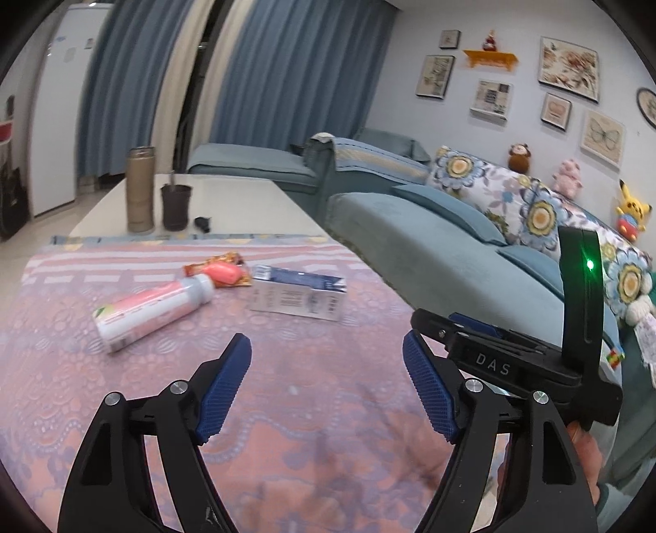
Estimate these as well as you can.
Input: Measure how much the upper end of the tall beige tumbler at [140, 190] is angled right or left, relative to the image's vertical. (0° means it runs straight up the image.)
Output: 0°
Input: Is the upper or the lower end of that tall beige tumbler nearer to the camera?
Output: Upper
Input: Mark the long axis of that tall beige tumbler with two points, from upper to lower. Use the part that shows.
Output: [141, 146] and [142, 233]
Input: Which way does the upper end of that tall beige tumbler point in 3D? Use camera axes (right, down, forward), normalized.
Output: [0.24, -0.84, -0.48]
